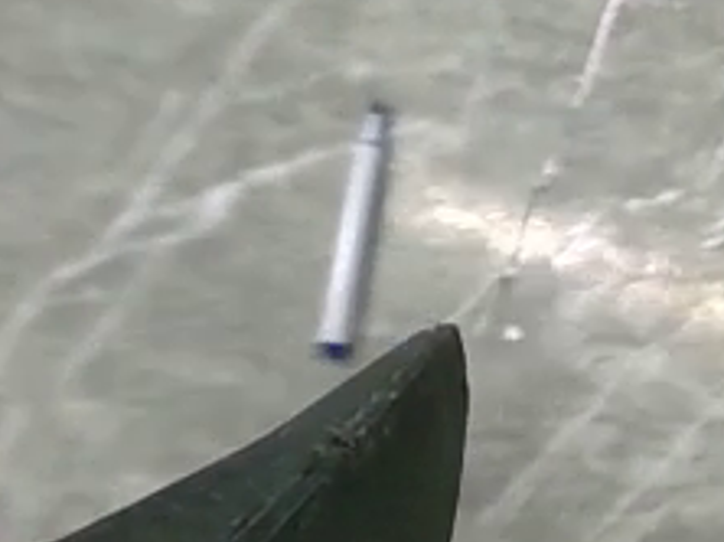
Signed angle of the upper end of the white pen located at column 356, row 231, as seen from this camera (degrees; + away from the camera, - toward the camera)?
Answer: 11
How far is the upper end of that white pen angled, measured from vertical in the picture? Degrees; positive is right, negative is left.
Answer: 11
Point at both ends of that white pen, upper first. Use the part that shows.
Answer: column 380, row 105 and column 332, row 359
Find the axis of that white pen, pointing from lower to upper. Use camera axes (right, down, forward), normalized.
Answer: x=0.17, y=-0.97, z=0.16
